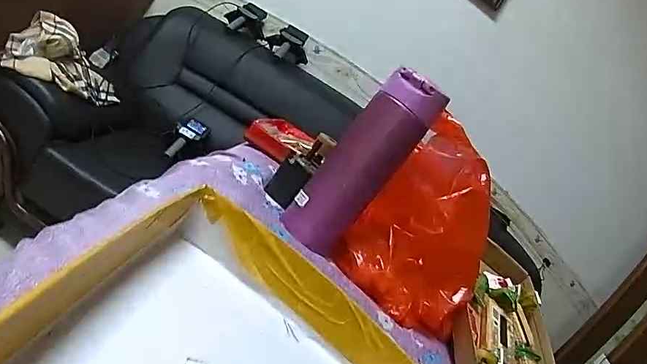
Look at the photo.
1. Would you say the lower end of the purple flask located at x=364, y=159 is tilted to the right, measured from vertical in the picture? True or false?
False.
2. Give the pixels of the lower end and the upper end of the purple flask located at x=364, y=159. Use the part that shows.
x=301, y=242 and x=424, y=77
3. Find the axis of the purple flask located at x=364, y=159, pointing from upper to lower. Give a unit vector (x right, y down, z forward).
(-0.60, 0.80, 0.06)
